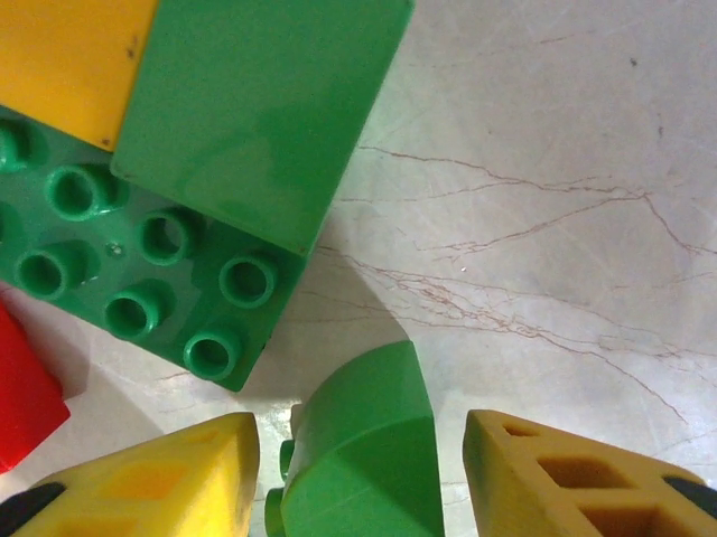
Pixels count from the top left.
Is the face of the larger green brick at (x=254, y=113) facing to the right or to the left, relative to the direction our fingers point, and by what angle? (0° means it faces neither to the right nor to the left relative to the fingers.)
0°
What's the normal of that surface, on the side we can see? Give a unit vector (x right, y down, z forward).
[0.00, 0.24, -0.97]
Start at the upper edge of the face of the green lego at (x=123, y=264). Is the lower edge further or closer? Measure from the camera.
further
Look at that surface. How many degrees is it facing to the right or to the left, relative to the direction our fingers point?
1° to the left
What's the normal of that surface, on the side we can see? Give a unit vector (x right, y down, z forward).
[-0.02, 0.25, -0.97]
